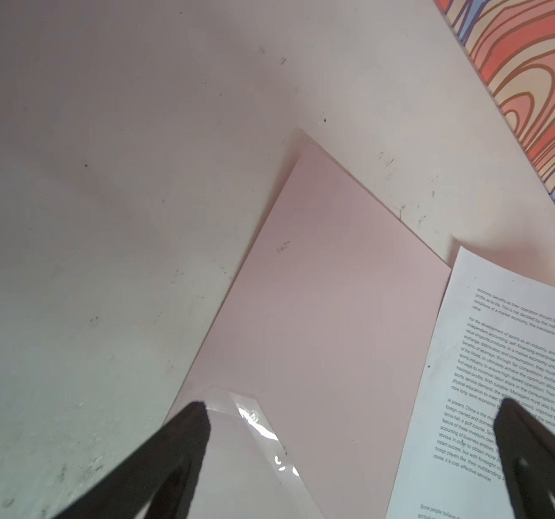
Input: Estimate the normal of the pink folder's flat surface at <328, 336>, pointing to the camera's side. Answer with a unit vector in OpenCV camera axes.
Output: [0.37, -0.03, -0.93]
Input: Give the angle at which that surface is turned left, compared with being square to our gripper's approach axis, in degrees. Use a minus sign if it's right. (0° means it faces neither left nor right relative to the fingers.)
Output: -38
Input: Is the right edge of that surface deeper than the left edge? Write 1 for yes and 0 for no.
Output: 1
